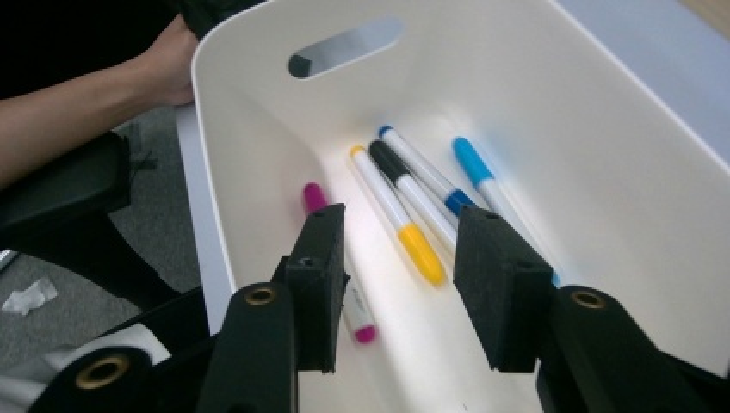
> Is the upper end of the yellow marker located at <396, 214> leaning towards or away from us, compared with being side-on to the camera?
away
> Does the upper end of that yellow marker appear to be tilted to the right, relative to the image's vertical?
no
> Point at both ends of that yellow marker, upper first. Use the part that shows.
<352, 147> and <441, 283>
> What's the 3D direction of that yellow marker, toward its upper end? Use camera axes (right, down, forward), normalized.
x=-0.46, y=-0.76, z=0.46
